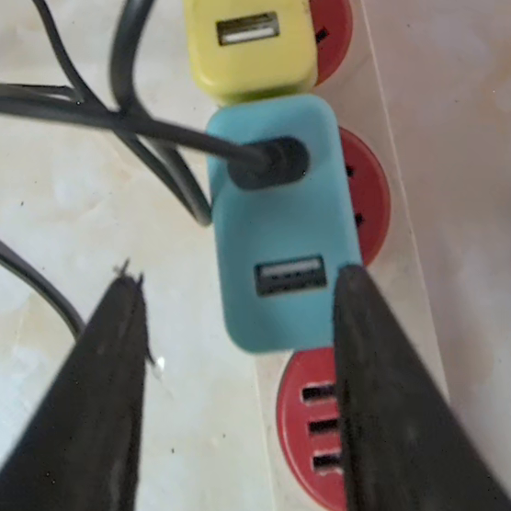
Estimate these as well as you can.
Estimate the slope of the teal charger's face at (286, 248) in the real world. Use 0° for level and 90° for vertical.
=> 3 degrees
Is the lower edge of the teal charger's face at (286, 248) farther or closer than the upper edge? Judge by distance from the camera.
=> farther
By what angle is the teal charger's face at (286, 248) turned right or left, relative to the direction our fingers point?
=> 4 degrees left
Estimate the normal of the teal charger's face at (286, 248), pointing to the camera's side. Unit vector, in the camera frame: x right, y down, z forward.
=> x=-0.03, y=0.16, z=-0.99
